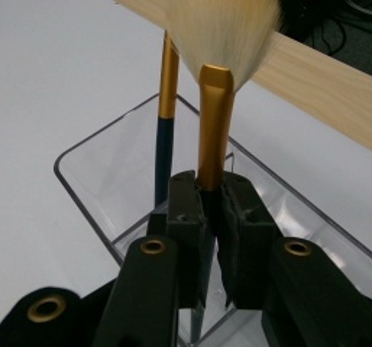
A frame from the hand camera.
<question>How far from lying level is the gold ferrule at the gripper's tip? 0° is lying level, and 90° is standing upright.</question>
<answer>59 degrees</answer>
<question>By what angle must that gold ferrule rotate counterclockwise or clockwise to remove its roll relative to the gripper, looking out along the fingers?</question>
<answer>0 degrees</answer>
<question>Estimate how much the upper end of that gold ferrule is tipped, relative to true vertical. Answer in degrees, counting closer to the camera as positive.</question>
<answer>-31</answer>
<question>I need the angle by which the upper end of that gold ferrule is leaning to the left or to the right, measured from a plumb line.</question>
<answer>right by 5 degrees</answer>
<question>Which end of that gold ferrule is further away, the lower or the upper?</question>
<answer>lower</answer>
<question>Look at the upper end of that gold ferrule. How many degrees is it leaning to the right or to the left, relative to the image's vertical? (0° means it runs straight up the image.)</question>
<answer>right by 4 degrees</answer>
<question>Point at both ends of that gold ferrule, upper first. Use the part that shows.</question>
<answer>(x=219, y=65) and (x=211, y=190)</answer>
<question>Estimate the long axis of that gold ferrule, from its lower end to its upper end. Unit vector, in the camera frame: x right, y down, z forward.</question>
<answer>(0.02, -0.90, -0.44)</answer>
